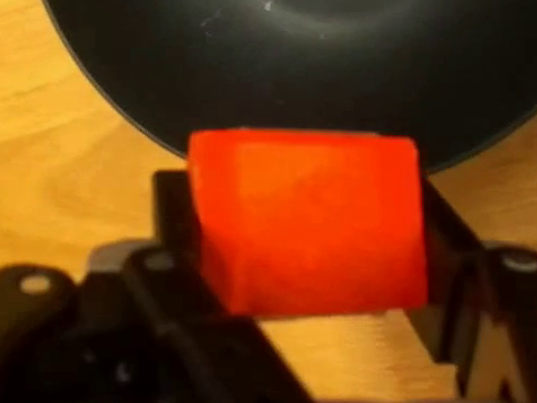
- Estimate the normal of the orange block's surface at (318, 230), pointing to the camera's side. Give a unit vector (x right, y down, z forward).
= x=0.28, y=-0.10, z=-0.96
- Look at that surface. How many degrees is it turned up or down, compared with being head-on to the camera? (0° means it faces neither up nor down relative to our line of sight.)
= 4° up
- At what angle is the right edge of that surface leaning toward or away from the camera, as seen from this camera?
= 20° away
